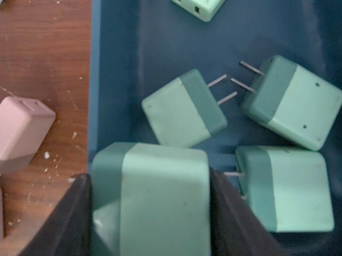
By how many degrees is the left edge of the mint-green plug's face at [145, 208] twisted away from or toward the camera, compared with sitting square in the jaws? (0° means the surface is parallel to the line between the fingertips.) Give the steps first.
Normal (right, down, forward): (0.02, 0.07, -1.00)
Line between the fingertips: (0.99, -0.01, 0.13)
Result: 6° away

